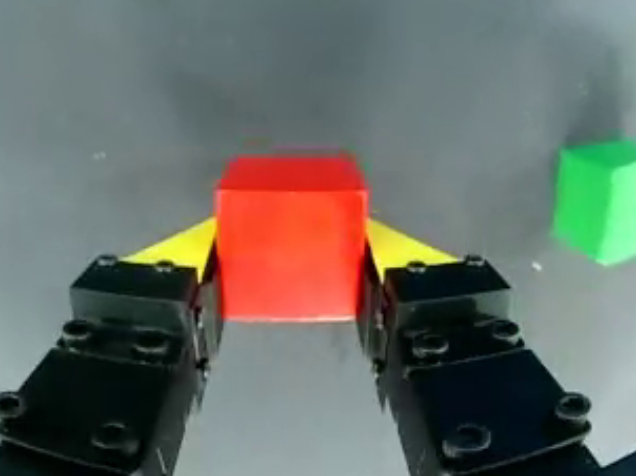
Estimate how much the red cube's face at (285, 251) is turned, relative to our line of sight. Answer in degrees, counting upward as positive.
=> -21
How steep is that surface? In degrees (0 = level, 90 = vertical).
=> 7°
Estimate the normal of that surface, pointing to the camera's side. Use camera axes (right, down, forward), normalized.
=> x=0.04, y=0.32, z=-0.95
